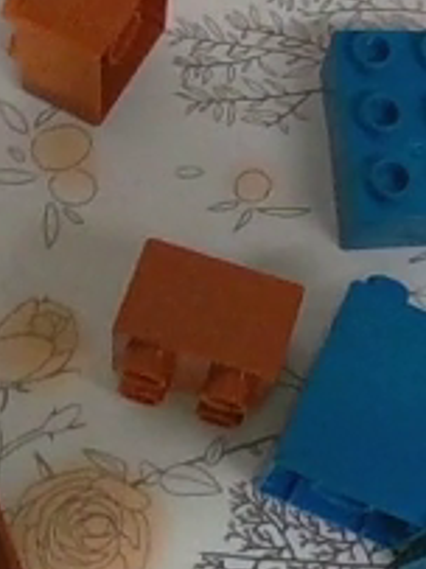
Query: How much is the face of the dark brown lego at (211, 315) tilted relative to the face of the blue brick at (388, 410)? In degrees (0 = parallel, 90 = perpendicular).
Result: 1°
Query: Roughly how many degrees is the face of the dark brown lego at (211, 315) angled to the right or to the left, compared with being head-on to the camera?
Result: 4° to the right
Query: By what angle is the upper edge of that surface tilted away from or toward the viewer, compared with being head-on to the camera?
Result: 17° away from the viewer
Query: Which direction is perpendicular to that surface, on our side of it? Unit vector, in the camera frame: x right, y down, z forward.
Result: (0.06, -0.31, -0.95)
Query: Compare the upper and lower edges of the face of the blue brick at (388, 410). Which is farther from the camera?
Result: the upper edge
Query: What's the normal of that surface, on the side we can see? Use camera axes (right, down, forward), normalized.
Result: (0.06, -0.32, -0.95)
